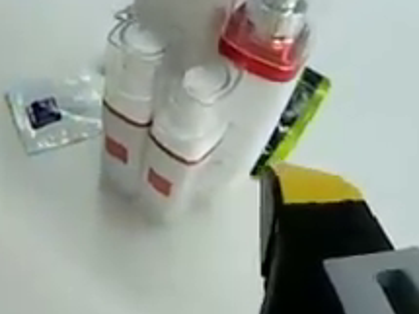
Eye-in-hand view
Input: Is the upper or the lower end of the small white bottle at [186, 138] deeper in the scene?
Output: Lower.
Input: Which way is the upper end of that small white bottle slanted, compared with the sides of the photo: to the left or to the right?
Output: Right.
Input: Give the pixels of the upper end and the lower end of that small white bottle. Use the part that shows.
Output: [213, 58] and [155, 216]
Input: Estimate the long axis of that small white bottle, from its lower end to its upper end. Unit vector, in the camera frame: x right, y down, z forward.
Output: (0.27, -0.63, -0.73)
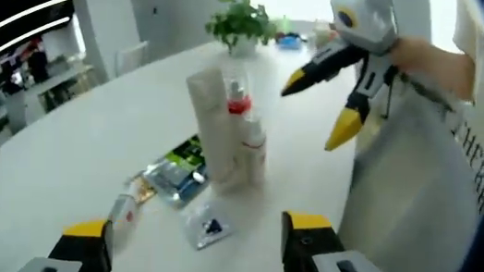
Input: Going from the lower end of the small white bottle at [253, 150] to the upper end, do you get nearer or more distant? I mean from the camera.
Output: Nearer.
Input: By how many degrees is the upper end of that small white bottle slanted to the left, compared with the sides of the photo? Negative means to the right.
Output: 1
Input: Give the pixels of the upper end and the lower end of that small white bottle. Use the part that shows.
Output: [252, 115] and [253, 185]
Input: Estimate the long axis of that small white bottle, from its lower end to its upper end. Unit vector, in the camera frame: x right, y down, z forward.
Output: (-0.06, -0.84, -0.54)
